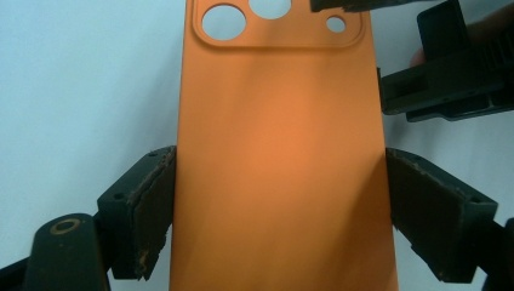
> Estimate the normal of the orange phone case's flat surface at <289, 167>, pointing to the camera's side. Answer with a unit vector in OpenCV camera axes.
(0.03, -0.15, -0.99)
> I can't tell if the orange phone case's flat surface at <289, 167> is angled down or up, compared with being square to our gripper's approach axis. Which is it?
up
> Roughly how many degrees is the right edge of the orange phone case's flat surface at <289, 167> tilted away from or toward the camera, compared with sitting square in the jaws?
away from the camera by 2°
